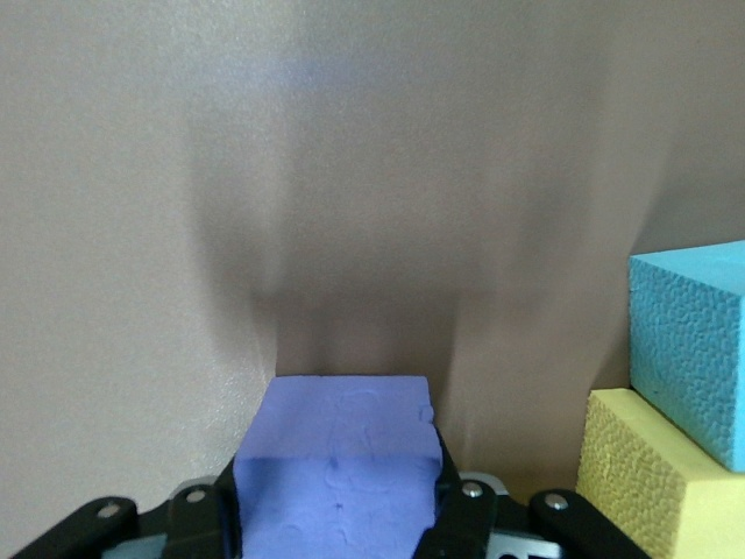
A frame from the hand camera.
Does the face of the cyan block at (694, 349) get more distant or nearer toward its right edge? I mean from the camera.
nearer
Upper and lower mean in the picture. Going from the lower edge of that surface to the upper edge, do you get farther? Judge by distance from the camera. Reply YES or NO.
NO
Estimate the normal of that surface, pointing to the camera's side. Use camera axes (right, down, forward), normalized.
[-0.99, 0.12, 0.03]
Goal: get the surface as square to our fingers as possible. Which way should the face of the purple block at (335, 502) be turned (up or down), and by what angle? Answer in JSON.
{"turn": "up", "degrees": 2}
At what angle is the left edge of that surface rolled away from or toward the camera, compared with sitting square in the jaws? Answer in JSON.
{"direction": "none", "degrees": 0}
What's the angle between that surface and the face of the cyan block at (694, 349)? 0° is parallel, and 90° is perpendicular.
89 degrees
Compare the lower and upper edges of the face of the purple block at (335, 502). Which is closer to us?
the upper edge
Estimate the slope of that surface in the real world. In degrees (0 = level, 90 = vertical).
7 degrees
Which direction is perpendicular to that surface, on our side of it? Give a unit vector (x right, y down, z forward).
[0.01, 0.14, -0.99]
